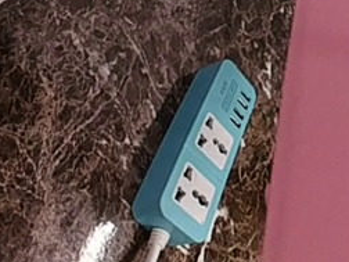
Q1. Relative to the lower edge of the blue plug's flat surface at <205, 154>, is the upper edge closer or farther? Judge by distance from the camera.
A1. farther

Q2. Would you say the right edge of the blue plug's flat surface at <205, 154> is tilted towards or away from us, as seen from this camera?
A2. away

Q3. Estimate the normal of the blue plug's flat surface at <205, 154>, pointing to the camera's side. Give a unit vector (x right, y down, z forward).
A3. [0.66, -0.22, -0.72]

